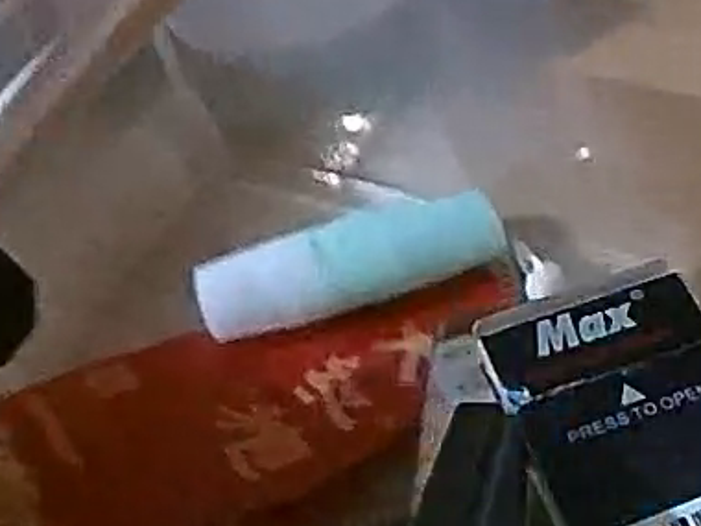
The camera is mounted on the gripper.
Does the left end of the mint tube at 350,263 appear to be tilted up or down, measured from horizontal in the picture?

Down

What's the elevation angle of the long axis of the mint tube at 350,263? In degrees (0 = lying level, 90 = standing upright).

4°

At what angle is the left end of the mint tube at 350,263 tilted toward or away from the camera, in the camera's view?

3° toward the camera

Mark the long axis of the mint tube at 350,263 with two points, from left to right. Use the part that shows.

197,311 and 503,215

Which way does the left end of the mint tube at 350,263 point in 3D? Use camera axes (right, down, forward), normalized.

x=-0.95, y=0.30, z=-0.06

